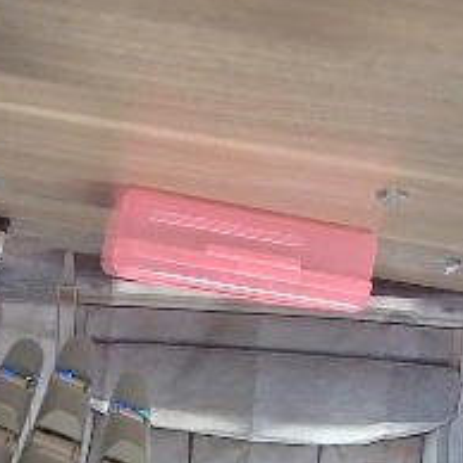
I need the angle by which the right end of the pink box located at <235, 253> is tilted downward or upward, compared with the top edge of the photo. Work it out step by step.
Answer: Ends: right <373, 279>; left <106, 229>
Result: Downward by 10°.
